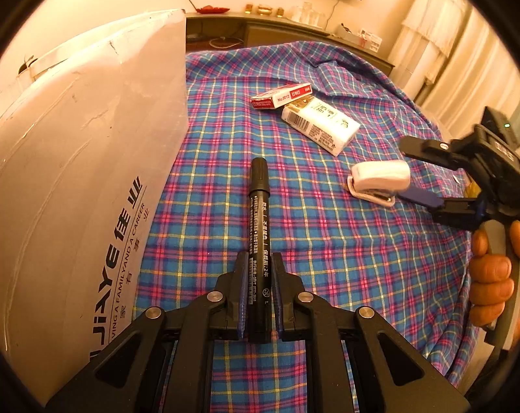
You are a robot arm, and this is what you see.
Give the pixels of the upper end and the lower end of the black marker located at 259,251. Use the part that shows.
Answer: 259,157 and 259,343
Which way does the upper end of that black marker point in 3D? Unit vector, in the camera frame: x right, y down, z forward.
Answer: [0.00, -0.86, 0.52]
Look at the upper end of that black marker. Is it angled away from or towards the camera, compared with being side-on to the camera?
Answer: Away from the camera.
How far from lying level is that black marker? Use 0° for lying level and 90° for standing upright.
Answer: 2 degrees.
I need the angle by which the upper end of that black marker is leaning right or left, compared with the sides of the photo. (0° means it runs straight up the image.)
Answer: 0 degrees.
